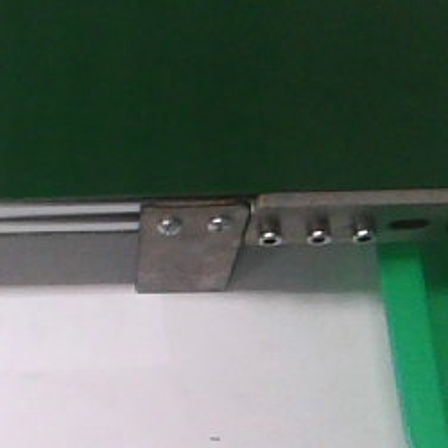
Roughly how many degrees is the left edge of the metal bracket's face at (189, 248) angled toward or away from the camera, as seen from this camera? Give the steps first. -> Normal (right, down, forward): [0.06, 0.89, -0.46]
Result: Toward the camera by 6 degrees.
